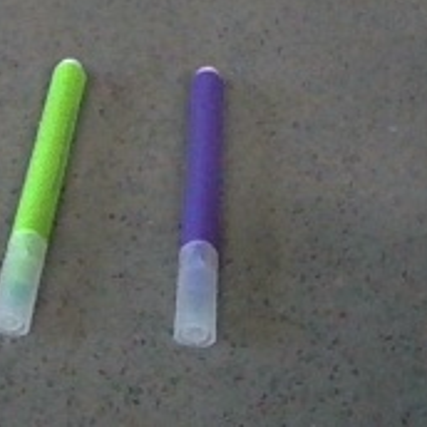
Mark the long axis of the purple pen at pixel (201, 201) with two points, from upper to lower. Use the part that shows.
(208, 68) and (194, 345)
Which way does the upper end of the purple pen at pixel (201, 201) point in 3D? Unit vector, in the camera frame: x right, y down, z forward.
x=0.04, y=-0.81, z=0.59
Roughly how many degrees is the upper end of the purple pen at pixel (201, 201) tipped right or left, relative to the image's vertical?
right by 3 degrees
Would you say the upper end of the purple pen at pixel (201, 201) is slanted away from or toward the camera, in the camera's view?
away from the camera
